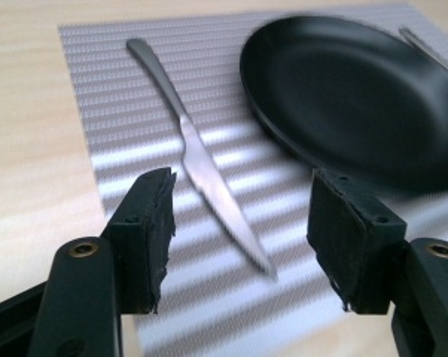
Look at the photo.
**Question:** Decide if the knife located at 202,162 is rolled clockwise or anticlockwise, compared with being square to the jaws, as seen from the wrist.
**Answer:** anticlockwise

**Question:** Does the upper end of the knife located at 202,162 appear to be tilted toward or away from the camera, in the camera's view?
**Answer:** away from the camera

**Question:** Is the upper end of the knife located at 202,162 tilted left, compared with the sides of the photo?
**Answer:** yes

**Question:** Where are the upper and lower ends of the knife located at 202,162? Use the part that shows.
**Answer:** 137,35 and 264,283

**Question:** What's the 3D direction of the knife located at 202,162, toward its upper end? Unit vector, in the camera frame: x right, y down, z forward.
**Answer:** x=-0.42, y=-0.79, z=0.44

